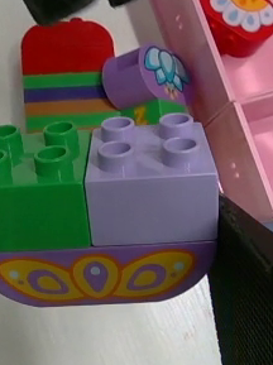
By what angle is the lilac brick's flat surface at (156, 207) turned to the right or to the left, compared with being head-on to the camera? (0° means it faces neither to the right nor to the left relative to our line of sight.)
right by 3°
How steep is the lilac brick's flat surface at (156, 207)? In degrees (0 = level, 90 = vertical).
34°
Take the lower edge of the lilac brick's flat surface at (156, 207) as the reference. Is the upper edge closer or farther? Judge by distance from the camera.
closer
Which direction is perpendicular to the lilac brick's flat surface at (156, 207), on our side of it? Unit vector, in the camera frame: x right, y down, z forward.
x=0.02, y=0.41, z=-0.91
